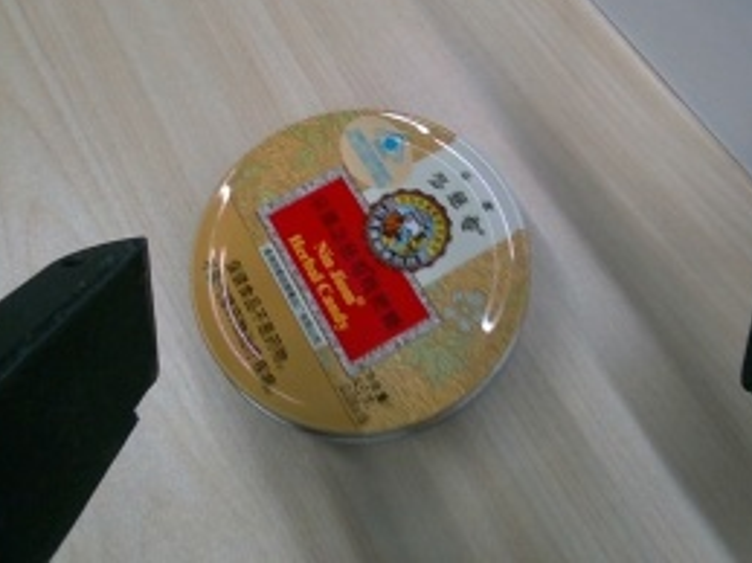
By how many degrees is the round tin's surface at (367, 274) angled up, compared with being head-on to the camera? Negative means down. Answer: 17
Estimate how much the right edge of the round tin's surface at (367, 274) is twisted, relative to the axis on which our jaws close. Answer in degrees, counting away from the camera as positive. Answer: -1
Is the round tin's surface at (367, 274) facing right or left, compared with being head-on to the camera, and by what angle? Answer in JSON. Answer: {"direction": "left", "degrees": 3}
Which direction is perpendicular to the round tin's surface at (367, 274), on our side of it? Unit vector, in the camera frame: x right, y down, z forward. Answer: x=-0.03, y=-0.29, z=-0.96
